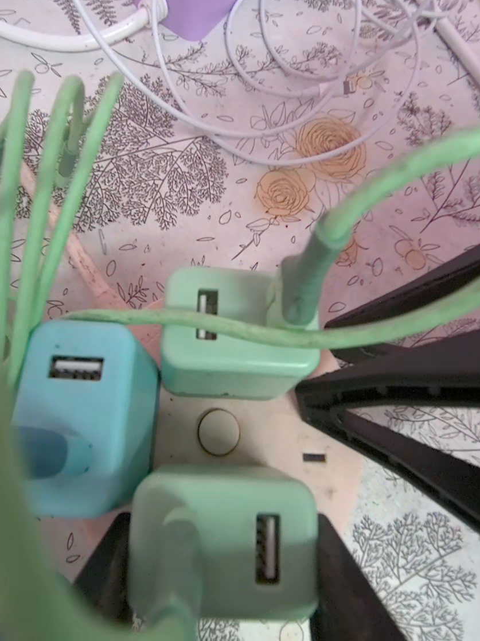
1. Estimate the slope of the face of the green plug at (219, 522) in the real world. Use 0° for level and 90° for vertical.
5 deg.
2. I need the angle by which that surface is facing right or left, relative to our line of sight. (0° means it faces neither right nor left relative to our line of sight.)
2 deg right.
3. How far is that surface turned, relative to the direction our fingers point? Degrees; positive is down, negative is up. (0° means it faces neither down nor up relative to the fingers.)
-41
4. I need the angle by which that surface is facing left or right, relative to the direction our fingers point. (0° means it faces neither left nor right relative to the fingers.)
2 deg right.
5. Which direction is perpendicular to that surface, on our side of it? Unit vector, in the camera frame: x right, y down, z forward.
x=0.08, y=-0.23, z=-0.97
